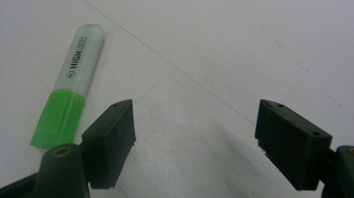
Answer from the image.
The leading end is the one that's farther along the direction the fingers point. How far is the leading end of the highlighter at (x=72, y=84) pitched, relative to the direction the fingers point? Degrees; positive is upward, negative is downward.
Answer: 41
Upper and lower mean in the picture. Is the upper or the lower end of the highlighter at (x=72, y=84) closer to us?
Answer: The lower end
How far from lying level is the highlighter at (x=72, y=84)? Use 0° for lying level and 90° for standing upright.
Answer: 0°
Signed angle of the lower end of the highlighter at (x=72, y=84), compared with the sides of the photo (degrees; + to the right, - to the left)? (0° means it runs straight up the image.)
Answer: -20
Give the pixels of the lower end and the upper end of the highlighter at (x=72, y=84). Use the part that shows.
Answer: (x=49, y=149) and (x=94, y=22)
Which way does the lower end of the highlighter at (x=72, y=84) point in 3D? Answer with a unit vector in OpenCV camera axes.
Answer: (0.00, 0.86, -0.52)
